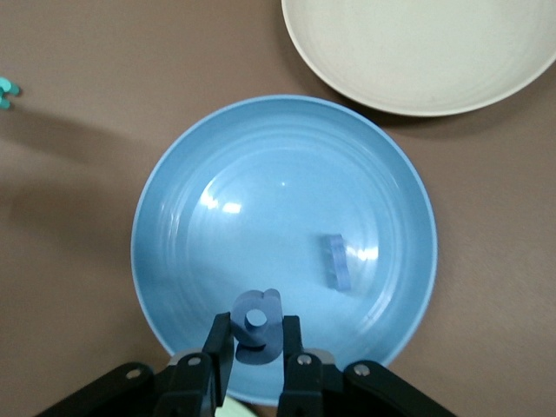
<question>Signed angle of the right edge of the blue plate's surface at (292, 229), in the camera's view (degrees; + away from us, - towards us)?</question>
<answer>-5</answer>
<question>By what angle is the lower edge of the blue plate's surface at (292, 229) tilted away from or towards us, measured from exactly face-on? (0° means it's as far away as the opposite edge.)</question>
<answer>towards by 4°</answer>
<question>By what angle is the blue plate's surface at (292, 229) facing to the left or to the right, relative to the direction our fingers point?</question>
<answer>left by 8°</answer>
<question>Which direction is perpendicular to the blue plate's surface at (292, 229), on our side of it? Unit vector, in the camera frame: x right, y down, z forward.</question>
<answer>x=-0.13, y=-0.13, z=-0.98</answer>
